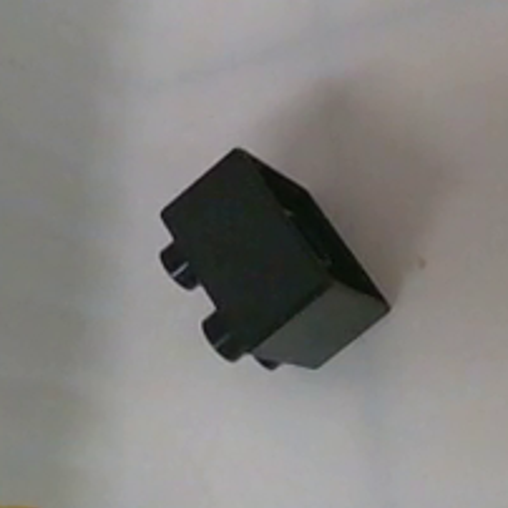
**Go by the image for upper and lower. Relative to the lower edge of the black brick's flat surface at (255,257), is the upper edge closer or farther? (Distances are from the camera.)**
Farther.

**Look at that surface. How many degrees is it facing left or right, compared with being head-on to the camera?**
23 deg left.

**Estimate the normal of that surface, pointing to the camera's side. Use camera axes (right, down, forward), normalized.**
(-0.39, -0.19, -0.90)

